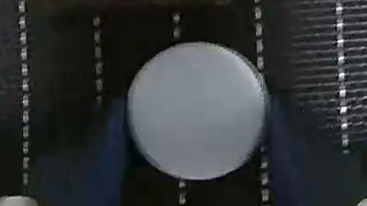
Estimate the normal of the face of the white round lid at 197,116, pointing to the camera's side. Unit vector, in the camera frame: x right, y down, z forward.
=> (-0.08, 0.04, -1.00)
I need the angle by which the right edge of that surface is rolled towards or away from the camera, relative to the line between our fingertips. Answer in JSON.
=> {"direction": "towards", "degrees": 4}
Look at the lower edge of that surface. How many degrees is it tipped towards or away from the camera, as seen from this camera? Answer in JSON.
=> {"direction": "away", "degrees": 4}
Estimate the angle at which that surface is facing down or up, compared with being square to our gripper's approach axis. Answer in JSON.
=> {"direction": "up", "degrees": 26}
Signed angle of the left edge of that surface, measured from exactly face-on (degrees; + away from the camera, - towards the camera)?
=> 3
